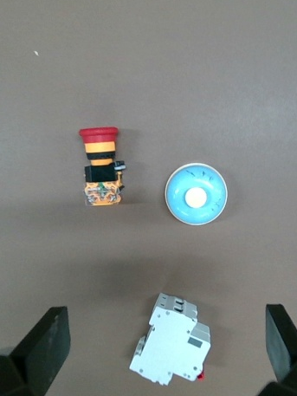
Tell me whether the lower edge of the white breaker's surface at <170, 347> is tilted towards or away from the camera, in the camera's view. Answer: Away.
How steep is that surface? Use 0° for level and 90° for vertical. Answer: 2°.
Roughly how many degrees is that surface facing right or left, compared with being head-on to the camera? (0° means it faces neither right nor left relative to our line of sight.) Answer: 5° left.
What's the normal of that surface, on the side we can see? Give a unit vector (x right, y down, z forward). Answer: (-0.14, 0.09, -0.99)
